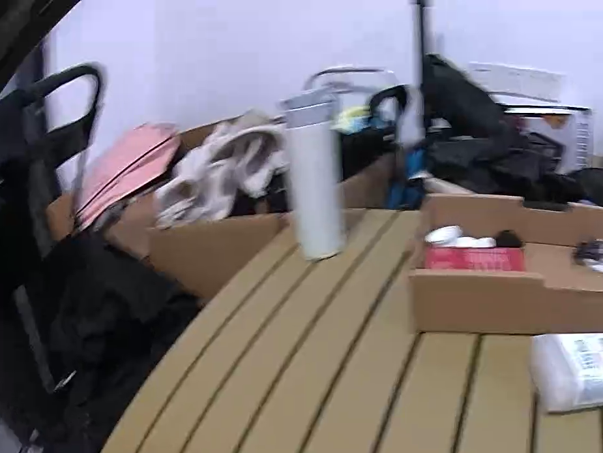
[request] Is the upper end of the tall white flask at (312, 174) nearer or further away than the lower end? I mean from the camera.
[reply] Nearer
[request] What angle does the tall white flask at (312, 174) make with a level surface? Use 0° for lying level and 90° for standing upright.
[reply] 88°
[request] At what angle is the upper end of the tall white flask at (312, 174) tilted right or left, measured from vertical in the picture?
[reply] 4° left
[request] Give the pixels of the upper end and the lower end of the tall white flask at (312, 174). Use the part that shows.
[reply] (308, 91) and (320, 258)
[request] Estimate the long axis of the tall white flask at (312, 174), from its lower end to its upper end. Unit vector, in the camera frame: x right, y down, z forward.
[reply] (-0.16, -0.91, -0.39)
